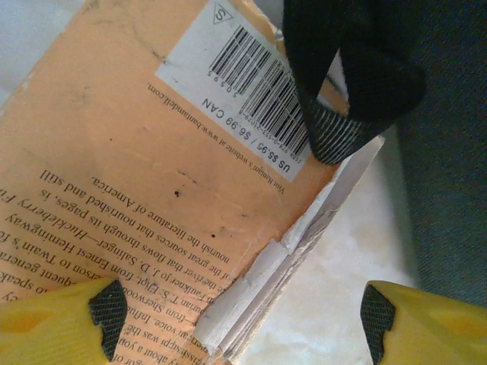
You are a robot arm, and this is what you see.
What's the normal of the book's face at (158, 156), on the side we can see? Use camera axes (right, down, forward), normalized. [0.31, 0.10, -0.95]
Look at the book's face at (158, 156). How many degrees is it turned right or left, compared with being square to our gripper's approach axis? right by 18 deg
